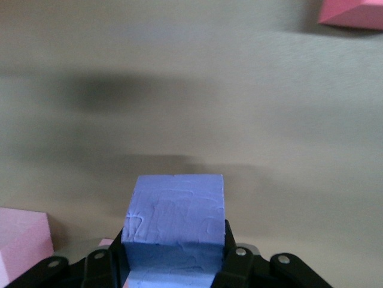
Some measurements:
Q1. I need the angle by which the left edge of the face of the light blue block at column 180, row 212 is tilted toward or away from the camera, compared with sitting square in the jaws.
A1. Away by 1 degree

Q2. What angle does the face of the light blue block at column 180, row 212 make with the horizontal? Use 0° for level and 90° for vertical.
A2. 74 degrees

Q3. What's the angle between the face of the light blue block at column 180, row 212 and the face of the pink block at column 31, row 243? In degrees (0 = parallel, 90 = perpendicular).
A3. 86 degrees

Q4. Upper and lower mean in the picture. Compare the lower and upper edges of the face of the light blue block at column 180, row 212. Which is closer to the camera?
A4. Lower

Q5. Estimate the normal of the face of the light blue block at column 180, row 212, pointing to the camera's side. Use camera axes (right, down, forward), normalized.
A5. (-0.03, -0.82, -0.57)

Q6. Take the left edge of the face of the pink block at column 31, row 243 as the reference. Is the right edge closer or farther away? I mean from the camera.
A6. Farther away

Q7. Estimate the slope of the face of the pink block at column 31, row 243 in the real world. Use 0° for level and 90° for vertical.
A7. 90 degrees

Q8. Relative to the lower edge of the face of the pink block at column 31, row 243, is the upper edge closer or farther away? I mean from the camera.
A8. Closer

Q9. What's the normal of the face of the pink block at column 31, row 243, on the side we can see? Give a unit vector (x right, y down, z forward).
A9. (0.99, 0.10, -0.09)

